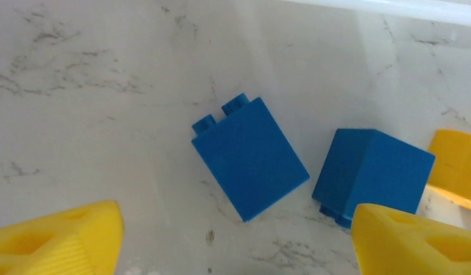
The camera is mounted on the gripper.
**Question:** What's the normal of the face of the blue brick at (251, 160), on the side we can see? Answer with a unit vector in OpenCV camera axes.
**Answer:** [0.08, 0.05, -1.00]

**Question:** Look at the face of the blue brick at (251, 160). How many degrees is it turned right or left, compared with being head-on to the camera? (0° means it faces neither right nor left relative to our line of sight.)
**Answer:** 8° right

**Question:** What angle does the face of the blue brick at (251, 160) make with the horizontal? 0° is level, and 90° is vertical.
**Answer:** 3°

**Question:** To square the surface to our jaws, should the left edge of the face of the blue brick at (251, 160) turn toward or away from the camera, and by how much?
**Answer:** turn it 6° away from the camera

